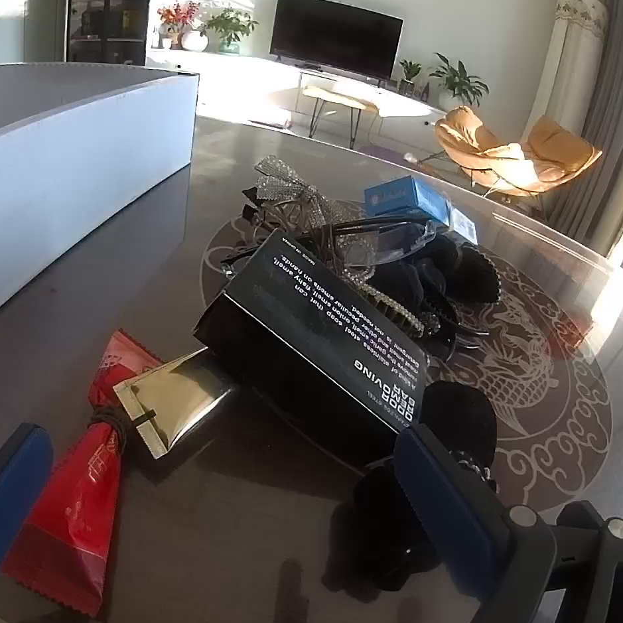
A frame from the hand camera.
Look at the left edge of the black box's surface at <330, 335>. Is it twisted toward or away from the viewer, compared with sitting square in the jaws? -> toward
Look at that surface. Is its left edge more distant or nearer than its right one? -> nearer
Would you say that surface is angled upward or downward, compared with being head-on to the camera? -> up
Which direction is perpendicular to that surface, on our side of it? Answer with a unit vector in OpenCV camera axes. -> [0.56, -0.54, -0.63]
